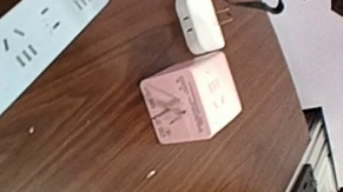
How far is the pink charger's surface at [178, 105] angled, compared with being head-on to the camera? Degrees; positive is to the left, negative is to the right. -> 35
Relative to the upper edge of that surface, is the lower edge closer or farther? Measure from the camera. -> Farther.
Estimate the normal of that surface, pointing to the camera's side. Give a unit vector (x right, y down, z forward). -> [-0.56, 0.31, -0.77]
